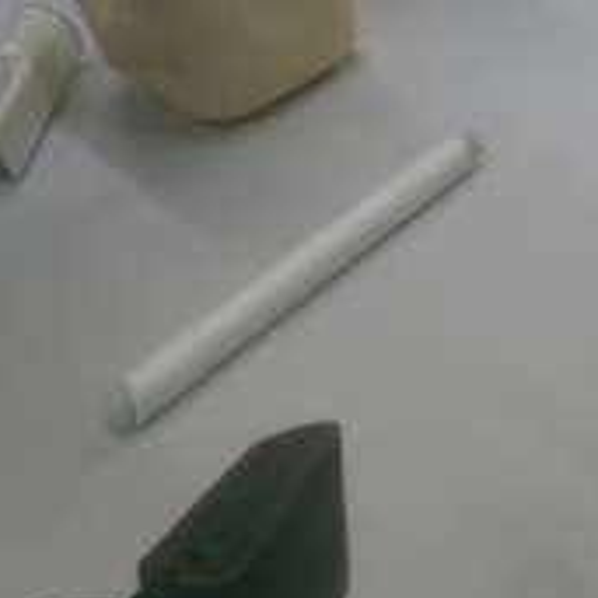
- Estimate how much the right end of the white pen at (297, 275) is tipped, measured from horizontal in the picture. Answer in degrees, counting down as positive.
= -37
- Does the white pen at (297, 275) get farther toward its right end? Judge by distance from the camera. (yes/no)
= yes
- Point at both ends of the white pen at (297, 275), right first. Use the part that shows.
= (479, 139) and (106, 421)
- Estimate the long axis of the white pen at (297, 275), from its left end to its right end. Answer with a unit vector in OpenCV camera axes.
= [0.73, -0.59, 0.34]
